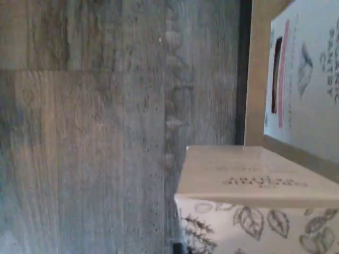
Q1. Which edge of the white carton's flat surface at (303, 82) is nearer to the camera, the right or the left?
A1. right

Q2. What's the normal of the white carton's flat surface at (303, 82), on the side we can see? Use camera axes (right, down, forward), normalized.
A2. [-1.00, -0.01, 0.04]

